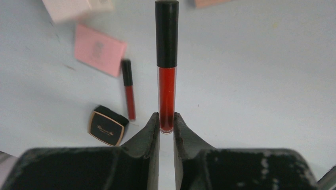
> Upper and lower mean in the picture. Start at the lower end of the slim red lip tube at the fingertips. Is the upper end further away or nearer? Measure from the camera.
nearer
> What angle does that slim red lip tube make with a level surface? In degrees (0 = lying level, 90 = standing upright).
8°
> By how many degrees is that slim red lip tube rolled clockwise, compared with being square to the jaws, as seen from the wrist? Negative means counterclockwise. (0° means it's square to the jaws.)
1
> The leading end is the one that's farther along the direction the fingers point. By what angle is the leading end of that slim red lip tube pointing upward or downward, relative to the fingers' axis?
upward by 75°
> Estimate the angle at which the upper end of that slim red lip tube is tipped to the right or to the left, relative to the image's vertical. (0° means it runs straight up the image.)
0°
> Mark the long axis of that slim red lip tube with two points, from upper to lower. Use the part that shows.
x=166, y=0 and x=167, y=133
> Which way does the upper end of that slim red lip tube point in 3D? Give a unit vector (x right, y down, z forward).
[0.00, -0.82, -0.58]
